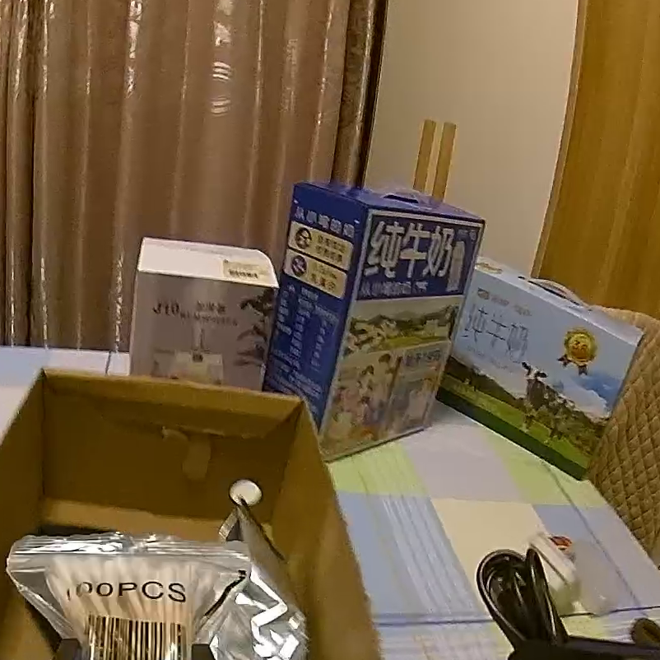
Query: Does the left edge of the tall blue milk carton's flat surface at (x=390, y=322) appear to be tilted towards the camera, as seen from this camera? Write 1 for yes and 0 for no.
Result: 1
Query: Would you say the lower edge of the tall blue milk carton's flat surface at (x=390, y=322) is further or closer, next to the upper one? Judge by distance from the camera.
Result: further
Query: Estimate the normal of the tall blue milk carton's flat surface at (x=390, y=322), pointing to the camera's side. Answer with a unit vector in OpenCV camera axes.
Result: (0.71, 0.37, -0.60)
